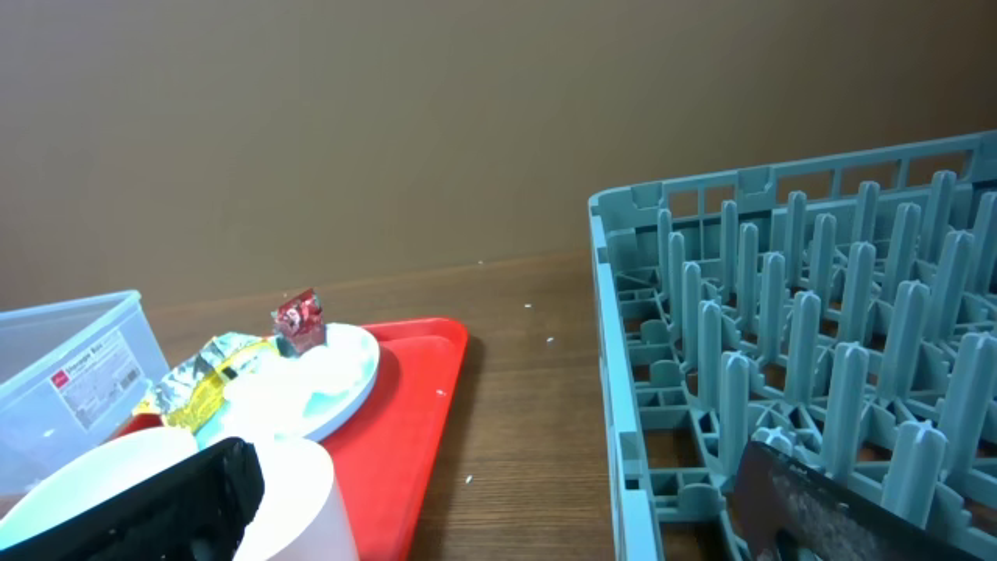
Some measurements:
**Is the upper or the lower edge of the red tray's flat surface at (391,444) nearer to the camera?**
the lower edge

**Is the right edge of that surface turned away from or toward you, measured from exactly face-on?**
toward

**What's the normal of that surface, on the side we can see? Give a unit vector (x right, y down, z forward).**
[-0.20, -0.88, -0.44]

